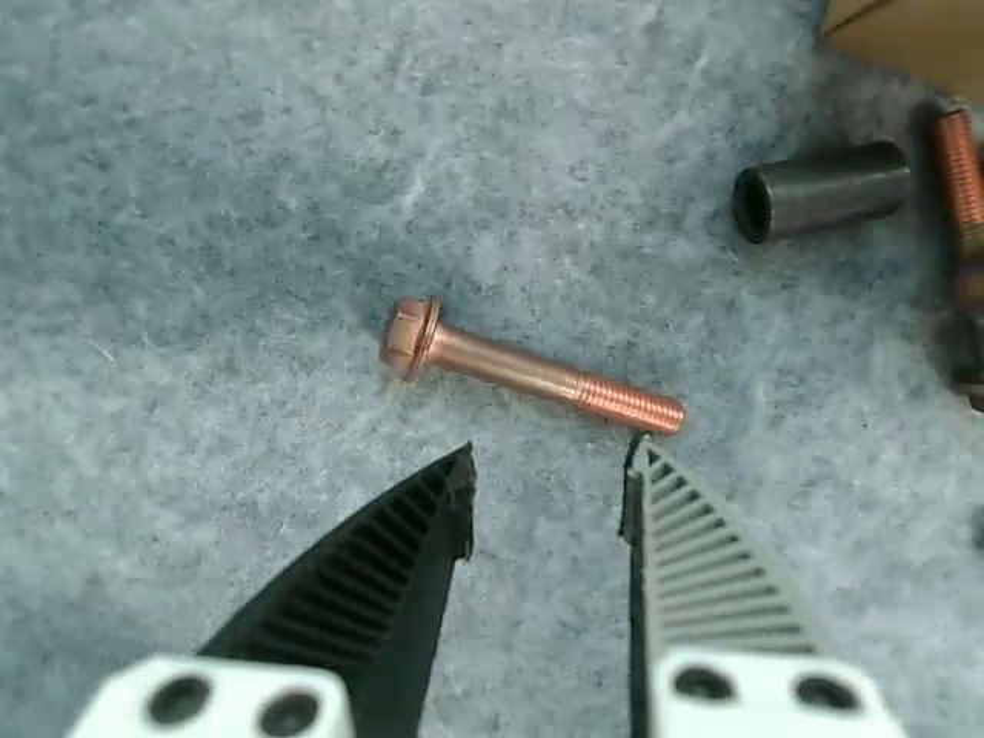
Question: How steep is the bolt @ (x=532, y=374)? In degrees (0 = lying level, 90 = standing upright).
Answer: 2 degrees

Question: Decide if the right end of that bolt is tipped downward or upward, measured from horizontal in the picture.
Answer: down

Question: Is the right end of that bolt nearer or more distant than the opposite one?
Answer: more distant

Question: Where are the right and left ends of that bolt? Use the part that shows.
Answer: (x=683, y=425) and (x=387, y=324)

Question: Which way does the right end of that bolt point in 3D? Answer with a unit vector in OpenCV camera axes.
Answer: [0.93, 0.32, 0.17]

